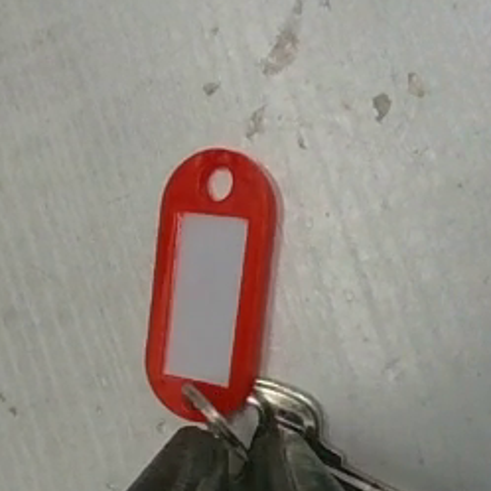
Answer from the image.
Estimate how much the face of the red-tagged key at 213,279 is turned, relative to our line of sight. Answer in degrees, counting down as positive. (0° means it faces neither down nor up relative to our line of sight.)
-1
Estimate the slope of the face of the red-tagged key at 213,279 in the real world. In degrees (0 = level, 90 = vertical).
3°
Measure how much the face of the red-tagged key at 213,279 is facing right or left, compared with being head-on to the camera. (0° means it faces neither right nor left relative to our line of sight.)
left by 28°
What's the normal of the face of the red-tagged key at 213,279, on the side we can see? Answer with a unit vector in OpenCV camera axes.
(-0.44, -0.05, -0.90)
